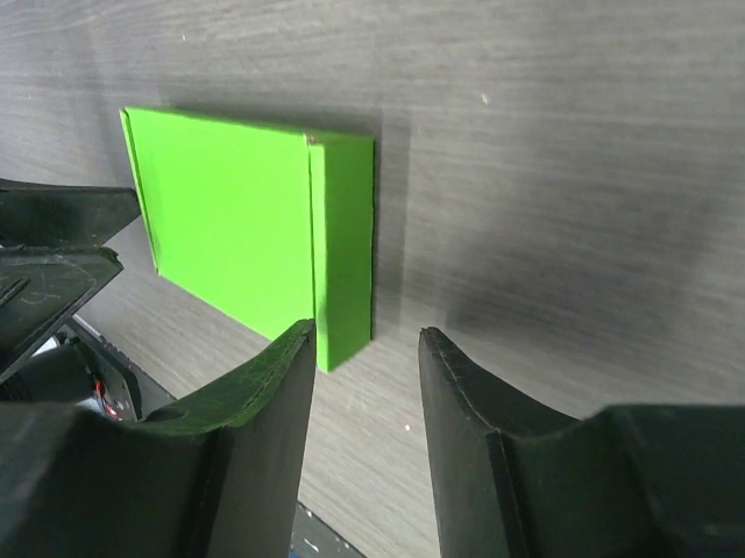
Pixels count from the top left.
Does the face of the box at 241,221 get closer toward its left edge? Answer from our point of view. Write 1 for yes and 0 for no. 0
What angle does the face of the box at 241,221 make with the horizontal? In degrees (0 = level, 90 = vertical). 0°.
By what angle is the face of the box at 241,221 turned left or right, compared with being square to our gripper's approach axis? Left by 42°.
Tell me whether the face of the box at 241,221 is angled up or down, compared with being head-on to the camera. Down.
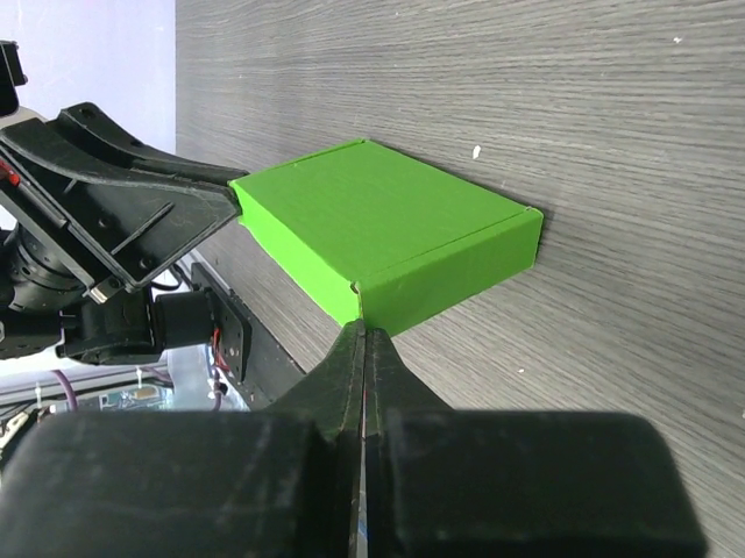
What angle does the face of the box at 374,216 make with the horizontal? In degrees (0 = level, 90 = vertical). 71°.
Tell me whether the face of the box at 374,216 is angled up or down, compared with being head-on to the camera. Up.
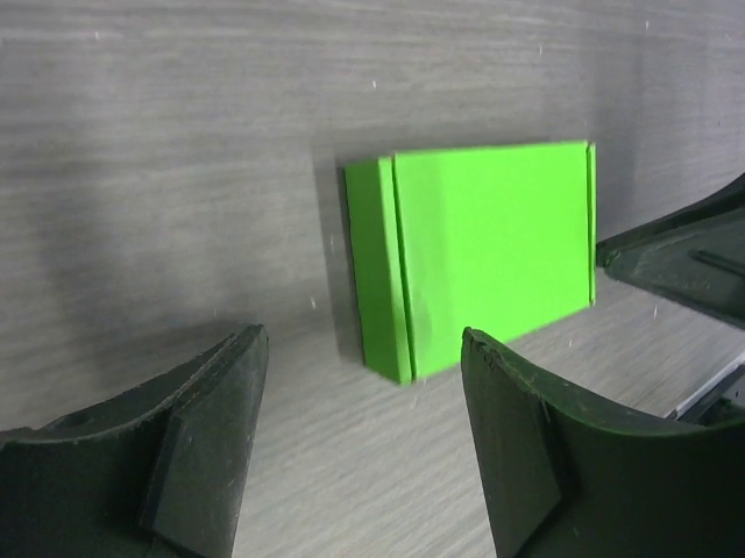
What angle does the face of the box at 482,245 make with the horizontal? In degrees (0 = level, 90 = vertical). 3°.
